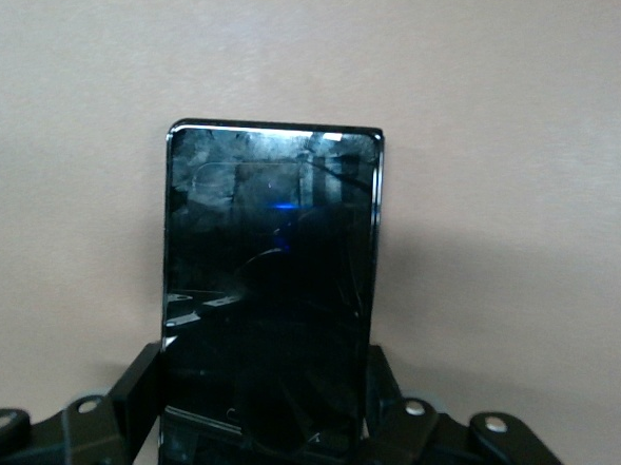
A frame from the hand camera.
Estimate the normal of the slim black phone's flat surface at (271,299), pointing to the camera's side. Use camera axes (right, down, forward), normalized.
x=0.00, y=0.11, z=-0.99
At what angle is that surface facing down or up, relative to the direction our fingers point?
Up by 3 deg.
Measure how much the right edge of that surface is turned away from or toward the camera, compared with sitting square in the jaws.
Toward the camera by 3 deg.
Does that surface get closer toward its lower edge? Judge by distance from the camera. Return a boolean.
False
